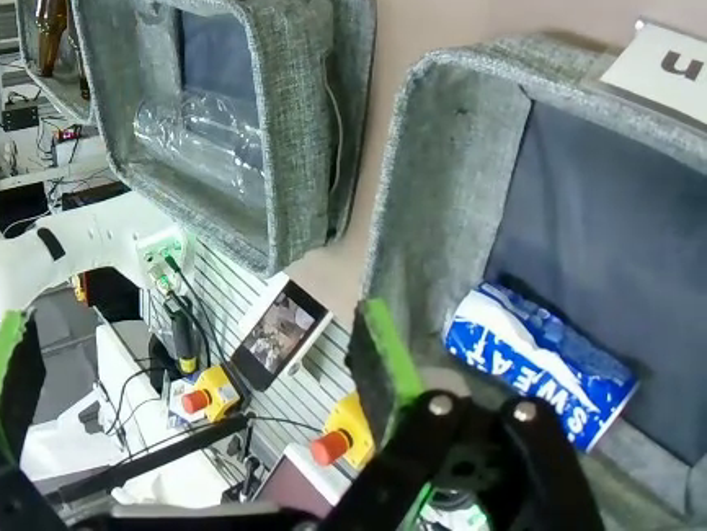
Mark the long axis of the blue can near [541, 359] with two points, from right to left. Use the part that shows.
[621, 412] and [460, 304]
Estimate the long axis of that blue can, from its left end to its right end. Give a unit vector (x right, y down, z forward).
x=0.73, y=0.51, z=-0.45
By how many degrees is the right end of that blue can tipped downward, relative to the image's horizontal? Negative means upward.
34
